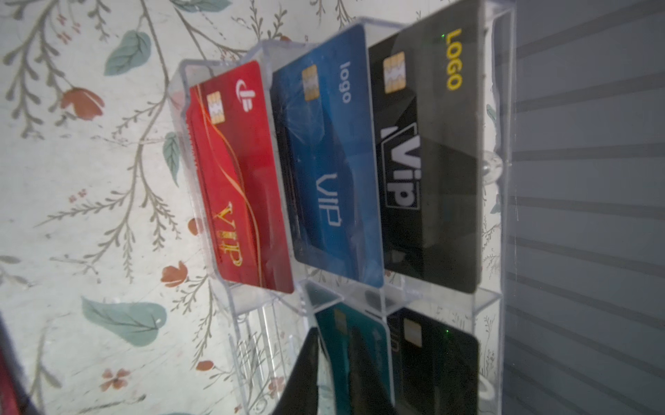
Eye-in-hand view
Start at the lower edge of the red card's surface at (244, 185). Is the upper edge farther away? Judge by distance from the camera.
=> No
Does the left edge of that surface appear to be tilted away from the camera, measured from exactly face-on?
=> Yes
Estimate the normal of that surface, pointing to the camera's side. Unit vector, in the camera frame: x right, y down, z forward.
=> (-0.47, 0.23, -0.86)
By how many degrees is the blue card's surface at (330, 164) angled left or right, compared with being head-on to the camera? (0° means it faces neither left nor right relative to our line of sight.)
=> 40° left
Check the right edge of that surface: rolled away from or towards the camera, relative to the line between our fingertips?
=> Towards
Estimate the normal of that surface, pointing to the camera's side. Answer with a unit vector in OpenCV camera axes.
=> (-0.63, 0.23, -0.74)
